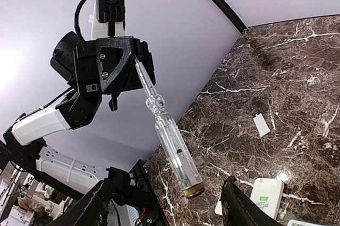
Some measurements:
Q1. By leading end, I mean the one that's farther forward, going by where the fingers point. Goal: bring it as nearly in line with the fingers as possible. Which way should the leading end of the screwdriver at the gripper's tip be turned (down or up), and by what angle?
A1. Turn it down by 30°

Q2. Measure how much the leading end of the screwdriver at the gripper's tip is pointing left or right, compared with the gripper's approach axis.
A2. Left by 24°

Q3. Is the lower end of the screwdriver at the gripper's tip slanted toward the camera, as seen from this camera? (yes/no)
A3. Yes

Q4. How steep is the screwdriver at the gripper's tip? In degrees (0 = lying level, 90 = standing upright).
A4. 32°

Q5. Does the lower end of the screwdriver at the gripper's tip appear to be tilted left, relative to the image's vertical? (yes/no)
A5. No

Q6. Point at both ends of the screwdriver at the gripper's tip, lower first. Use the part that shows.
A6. (x=197, y=195) and (x=136, y=57)

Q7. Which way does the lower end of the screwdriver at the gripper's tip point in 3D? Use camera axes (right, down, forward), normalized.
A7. [0.38, 0.80, -0.46]

